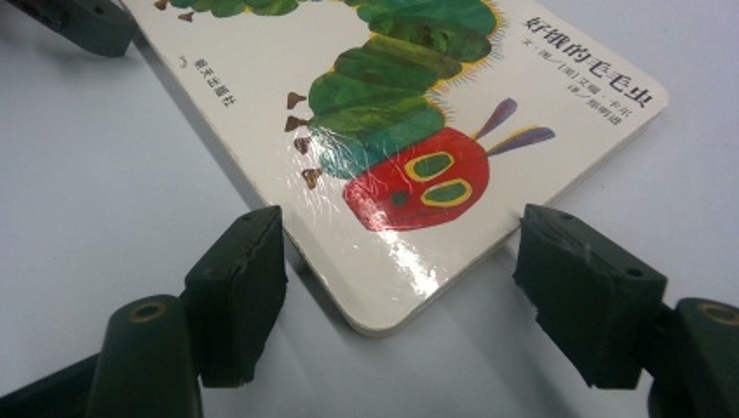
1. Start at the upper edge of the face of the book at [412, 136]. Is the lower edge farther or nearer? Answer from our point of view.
Nearer
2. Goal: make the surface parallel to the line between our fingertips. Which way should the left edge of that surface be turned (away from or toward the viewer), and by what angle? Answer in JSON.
{"turn": "toward", "degrees": 2}
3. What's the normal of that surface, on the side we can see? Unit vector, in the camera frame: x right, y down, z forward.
x=-0.02, y=-0.47, z=-0.88
